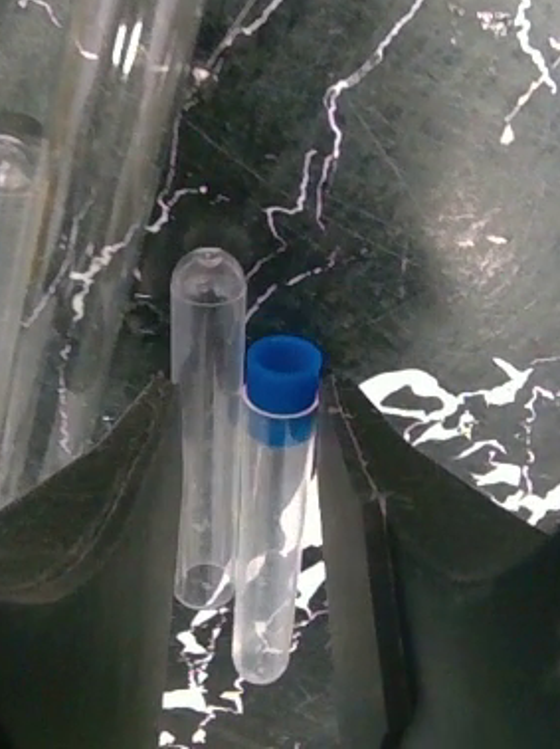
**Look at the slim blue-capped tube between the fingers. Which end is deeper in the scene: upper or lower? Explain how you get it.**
Ends: lower (257, 683); upper (285, 336)
Axis, upper to lower (right, down, forward): (-0.06, 0.77, 0.63)
Result: the lower end

